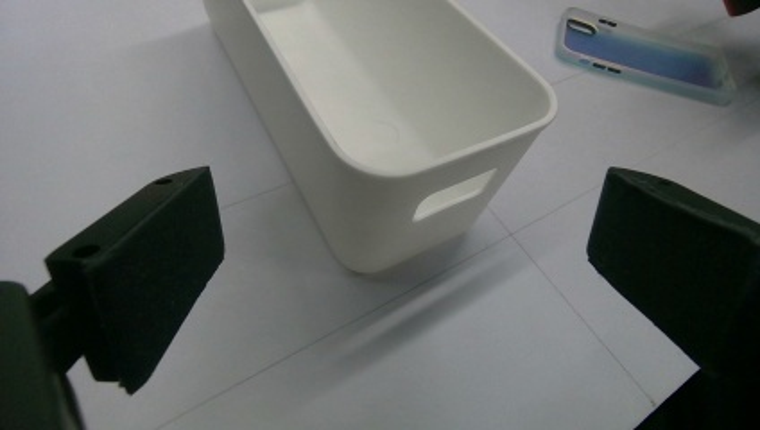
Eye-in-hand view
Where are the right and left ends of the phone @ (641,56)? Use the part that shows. (743,84) and (555,32)
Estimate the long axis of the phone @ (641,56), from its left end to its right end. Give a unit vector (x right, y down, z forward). x=0.95, y=0.31, z=-0.09
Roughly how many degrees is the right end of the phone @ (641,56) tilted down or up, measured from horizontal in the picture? 15 degrees down
